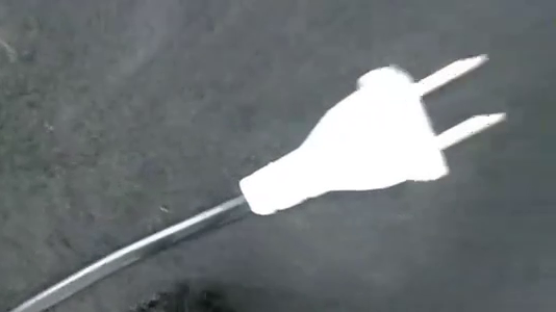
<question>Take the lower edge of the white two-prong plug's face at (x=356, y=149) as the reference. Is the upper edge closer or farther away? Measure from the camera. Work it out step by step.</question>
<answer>Normal (right, down, forward): x=0.06, y=0.20, z=-0.98
Result: Closer</answer>
